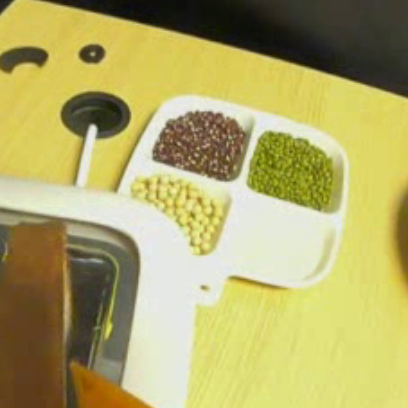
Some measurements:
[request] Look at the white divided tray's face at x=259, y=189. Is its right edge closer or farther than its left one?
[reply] farther
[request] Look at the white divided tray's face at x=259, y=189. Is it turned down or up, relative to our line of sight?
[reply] up
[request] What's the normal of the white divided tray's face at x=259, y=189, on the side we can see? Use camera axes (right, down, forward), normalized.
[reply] x=0.18, y=-0.57, z=-0.80
